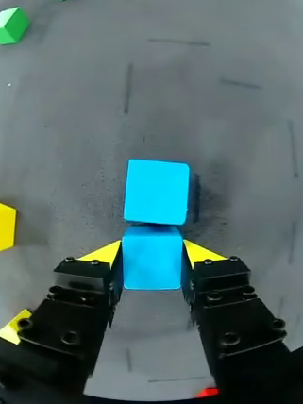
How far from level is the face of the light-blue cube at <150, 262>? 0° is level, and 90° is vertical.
4 deg.
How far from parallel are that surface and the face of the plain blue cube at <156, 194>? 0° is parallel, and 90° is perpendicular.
4 deg.
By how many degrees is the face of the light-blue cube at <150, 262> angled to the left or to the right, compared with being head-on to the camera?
Left by 1 deg.
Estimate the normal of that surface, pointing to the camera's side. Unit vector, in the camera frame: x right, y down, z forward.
(-0.01, -0.01, -1.00)
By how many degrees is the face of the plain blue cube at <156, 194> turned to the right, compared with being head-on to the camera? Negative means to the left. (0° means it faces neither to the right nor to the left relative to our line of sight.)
1
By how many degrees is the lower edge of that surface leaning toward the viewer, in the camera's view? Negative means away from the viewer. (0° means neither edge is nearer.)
-1
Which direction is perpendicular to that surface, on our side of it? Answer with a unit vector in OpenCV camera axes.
(-0.01, 0.05, -1.00)
